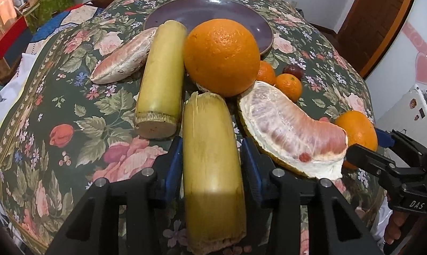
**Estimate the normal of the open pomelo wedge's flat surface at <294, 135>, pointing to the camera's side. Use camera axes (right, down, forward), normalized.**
[-0.17, -0.27, -0.95]

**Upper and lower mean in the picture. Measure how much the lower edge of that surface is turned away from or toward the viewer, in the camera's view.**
Toward the viewer by 13°

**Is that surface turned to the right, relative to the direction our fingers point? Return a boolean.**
False

